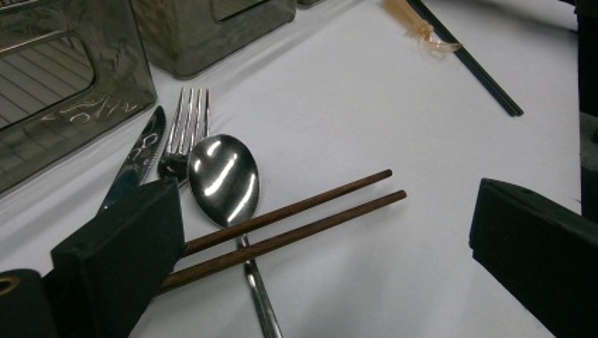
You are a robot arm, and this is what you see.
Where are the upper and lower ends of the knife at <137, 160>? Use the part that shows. <168, 110> and <105, 214>
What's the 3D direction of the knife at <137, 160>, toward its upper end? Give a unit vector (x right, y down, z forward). [0.10, -0.75, 0.66]
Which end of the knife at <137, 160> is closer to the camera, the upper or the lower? lower
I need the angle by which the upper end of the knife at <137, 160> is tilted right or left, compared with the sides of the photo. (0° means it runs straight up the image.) right by 31 degrees
